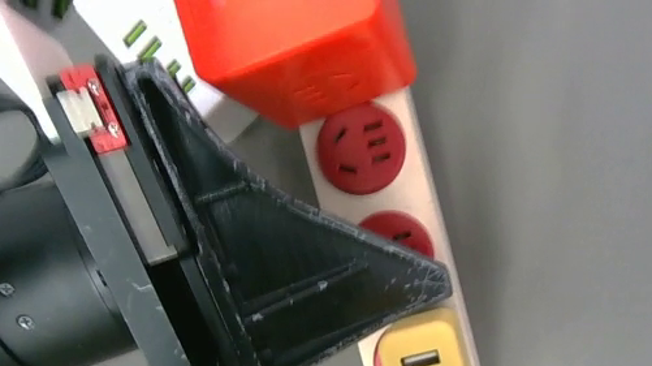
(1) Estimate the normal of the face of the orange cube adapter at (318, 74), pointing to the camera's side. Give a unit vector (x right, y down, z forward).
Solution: (0.26, 0.93, -0.25)
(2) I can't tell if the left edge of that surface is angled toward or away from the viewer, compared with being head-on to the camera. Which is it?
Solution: Toward
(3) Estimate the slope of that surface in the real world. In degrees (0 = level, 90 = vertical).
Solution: 88 degrees
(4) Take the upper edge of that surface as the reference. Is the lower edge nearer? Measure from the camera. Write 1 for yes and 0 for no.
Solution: 0
